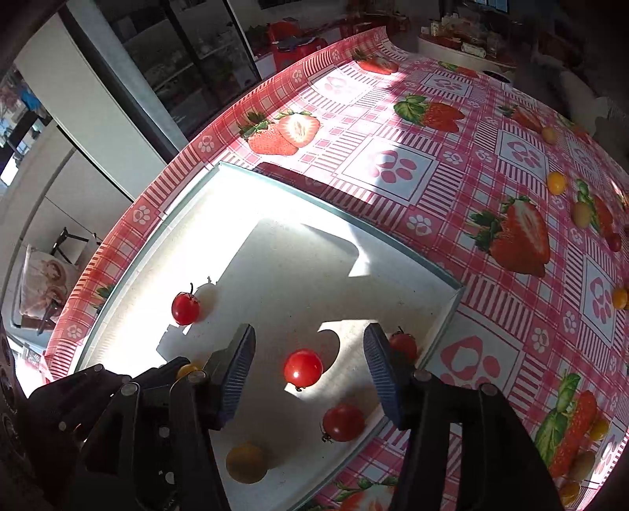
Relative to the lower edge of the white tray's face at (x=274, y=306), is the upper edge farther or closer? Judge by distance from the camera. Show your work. Normal (right, down, forward): x=-0.18, y=-0.44, z=-0.88
Result: farther
